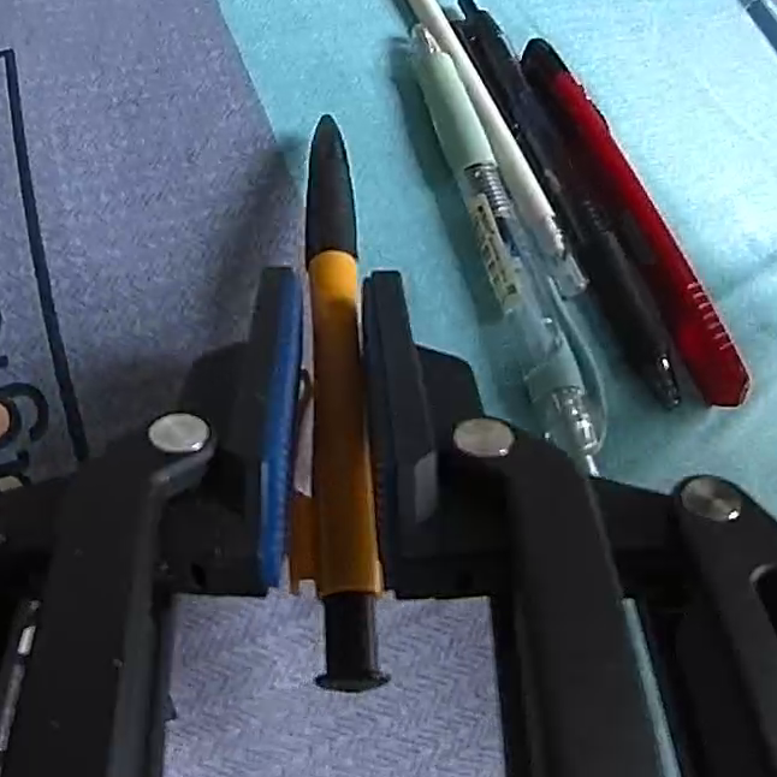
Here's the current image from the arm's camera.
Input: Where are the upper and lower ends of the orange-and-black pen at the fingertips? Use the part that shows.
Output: (325, 116) and (355, 691)
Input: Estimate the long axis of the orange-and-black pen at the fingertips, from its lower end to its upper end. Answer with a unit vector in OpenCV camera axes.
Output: [-0.09, -0.85, 0.52]
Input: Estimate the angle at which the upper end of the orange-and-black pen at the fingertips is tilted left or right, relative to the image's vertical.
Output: 3° left
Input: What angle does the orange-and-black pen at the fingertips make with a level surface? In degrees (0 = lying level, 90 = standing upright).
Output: 10°
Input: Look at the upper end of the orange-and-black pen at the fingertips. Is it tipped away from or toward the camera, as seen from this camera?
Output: away
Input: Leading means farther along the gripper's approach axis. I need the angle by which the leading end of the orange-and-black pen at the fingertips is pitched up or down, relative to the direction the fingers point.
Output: 21° up
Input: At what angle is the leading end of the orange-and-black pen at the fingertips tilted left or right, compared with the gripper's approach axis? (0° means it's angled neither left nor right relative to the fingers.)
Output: 2° left
